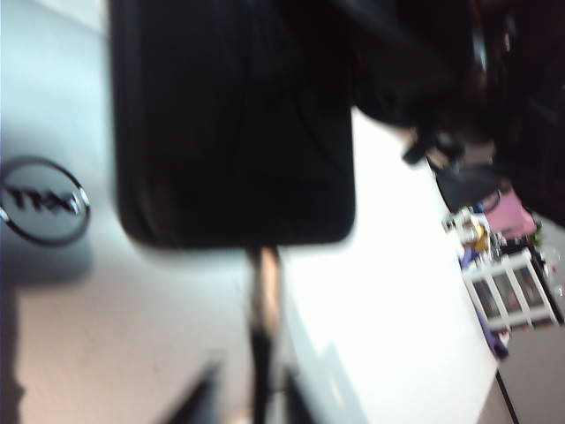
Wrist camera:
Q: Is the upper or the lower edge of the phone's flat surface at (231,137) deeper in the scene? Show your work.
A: Normal (right, down, forward): x=0.70, y=-0.09, z=-0.71
Result: The upper edge.
